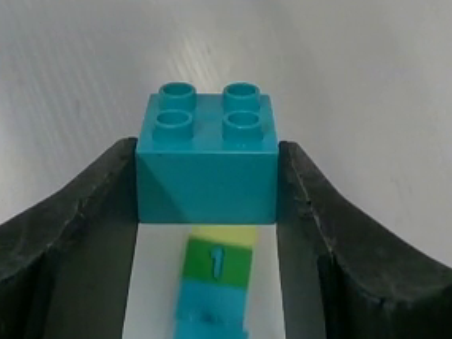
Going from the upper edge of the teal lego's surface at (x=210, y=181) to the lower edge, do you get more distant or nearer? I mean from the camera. More distant.
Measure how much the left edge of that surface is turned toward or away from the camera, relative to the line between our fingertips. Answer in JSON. {"direction": "toward", "degrees": 2}
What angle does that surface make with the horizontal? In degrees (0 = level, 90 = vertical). 36°.
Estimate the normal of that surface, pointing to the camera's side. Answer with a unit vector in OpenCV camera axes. (0.02, 0.54, -0.84)
